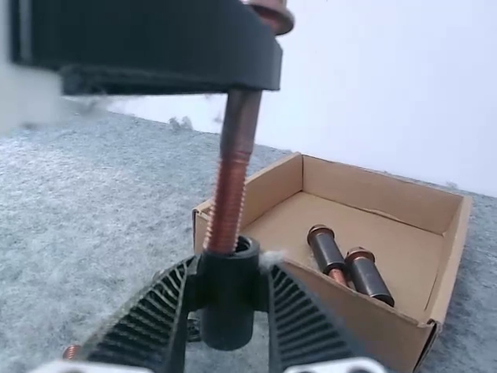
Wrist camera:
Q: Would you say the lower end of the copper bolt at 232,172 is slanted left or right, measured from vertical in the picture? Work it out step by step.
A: Ends: lower 218,253; upper 247,89
Result: left
